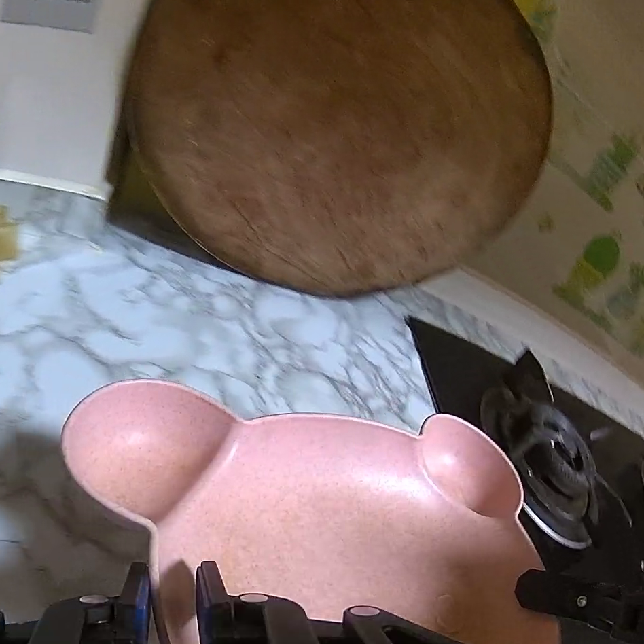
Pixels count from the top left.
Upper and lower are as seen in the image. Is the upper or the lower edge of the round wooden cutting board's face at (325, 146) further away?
The lower edge.
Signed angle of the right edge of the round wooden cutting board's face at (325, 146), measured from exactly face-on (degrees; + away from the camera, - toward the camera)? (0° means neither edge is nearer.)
13
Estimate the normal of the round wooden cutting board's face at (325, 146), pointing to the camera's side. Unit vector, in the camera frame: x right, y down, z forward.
[0.16, 0.67, -0.72]
